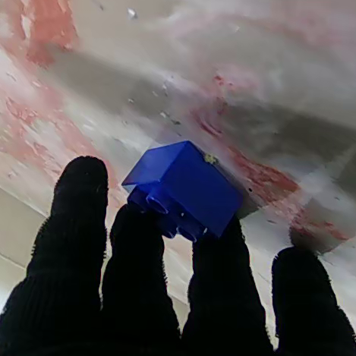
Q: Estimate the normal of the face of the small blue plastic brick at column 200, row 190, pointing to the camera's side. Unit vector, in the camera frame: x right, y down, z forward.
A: (0.67, -0.22, -0.71)
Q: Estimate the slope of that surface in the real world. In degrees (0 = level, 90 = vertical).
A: 79°
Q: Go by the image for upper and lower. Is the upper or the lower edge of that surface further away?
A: Upper
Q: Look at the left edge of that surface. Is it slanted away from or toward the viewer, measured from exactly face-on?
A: Toward
